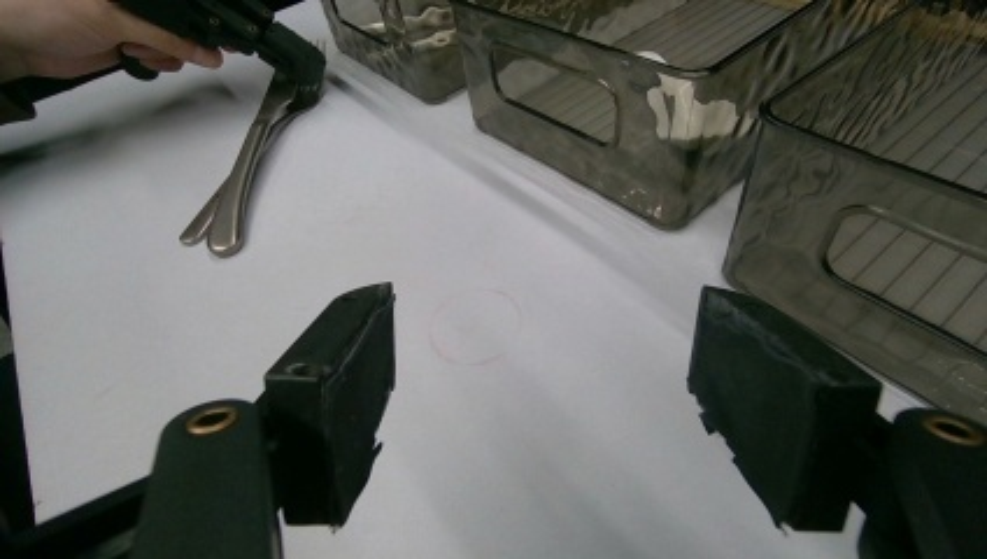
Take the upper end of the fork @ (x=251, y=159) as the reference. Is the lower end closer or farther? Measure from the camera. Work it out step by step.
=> Ends: lower (x=202, y=251); upper (x=301, y=66)
Axis, upper to lower (right, down, forward): [-0.04, 0.78, -0.62]
Result: Closer
